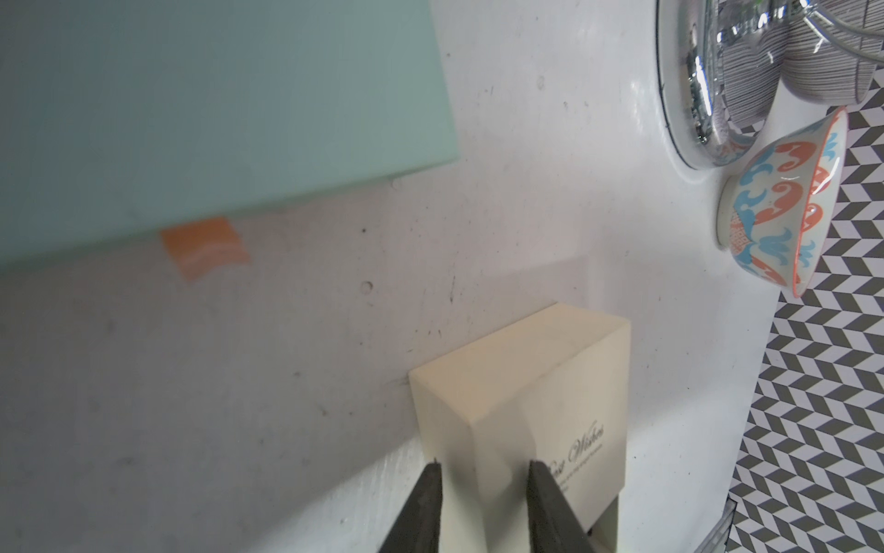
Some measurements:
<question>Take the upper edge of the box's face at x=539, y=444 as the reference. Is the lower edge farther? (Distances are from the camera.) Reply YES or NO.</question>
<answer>YES</answer>
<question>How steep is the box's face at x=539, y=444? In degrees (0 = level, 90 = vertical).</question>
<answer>2°</answer>
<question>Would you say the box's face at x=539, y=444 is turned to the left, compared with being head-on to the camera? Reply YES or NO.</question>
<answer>NO</answer>
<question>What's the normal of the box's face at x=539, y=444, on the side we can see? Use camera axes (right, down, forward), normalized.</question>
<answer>[0.54, 0.12, -0.83]</answer>
